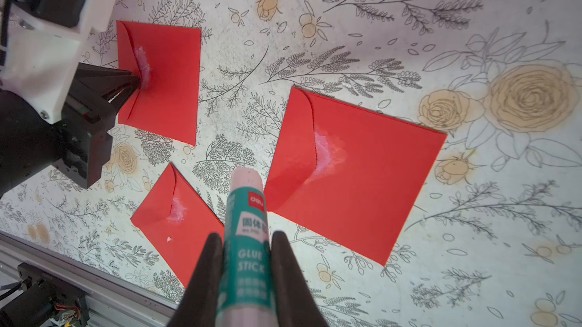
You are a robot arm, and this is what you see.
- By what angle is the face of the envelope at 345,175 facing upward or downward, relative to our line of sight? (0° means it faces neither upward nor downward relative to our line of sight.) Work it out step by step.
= Normal (right, down, forward): x=-0.23, y=0.36, z=-0.91
Result: down by 23 degrees
